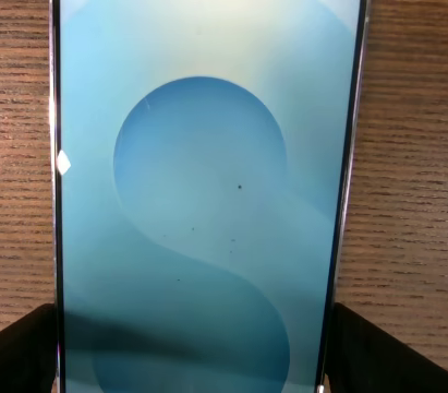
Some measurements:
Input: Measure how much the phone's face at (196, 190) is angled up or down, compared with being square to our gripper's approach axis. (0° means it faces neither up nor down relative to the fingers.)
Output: up by 17 deg
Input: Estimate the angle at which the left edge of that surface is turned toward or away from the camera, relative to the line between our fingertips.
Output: 0 deg
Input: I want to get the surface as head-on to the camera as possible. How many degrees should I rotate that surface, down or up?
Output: turn it up by 8 deg
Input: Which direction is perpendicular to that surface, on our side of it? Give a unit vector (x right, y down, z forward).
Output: x=0.08, y=0.16, z=-0.98
